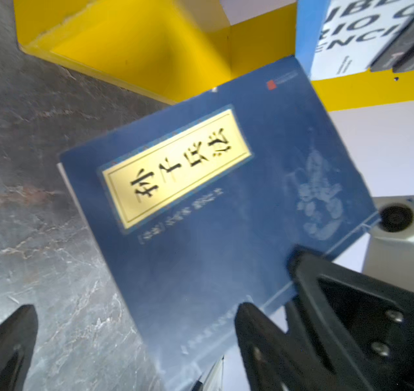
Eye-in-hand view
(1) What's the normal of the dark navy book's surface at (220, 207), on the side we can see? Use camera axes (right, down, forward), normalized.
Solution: x=0.55, y=-0.08, z=-0.83
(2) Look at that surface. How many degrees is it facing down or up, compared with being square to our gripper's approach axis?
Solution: 32° up
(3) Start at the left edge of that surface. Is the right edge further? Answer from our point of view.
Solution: yes
